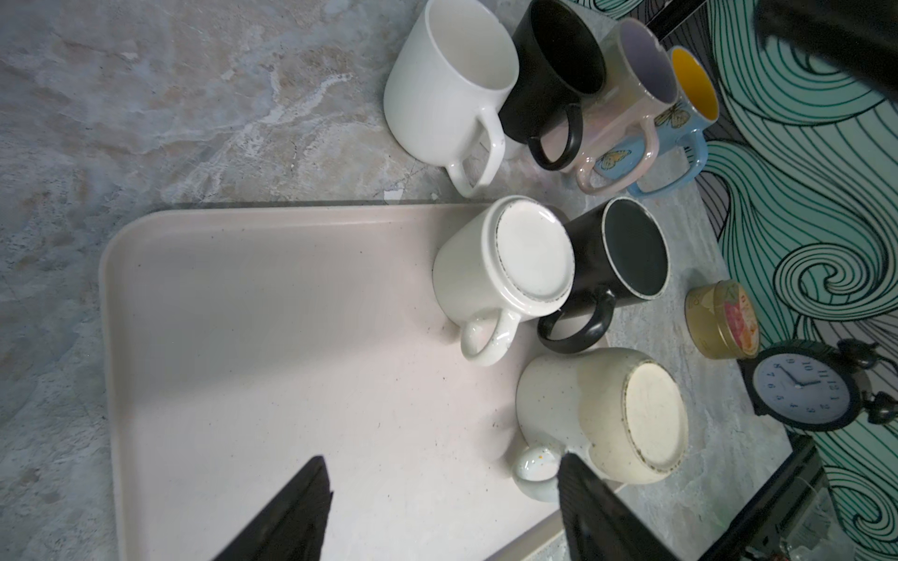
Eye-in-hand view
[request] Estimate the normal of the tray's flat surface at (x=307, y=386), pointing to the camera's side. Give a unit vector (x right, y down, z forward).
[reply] [0.46, -0.26, -0.85]
